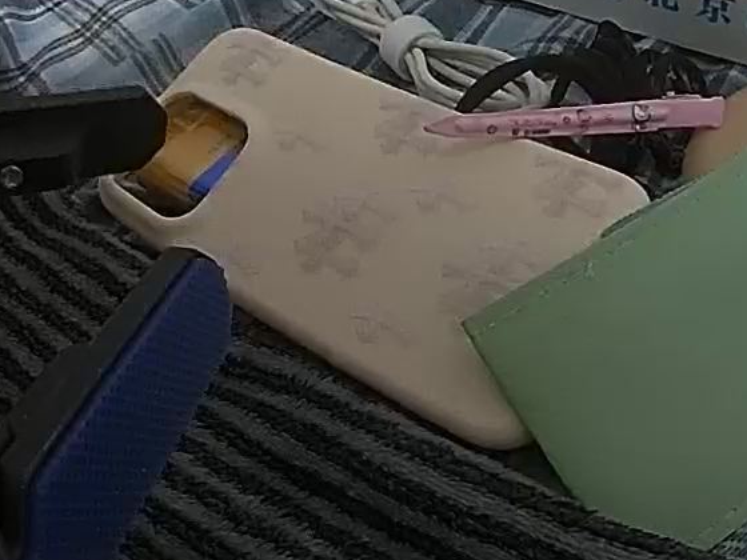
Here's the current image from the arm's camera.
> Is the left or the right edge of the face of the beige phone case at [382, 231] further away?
Left
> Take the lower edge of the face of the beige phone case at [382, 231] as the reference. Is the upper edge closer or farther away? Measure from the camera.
Farther away
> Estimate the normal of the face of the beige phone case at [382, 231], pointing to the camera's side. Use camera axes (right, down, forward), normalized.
x=-0.26, y=-0.42, z=-0.87
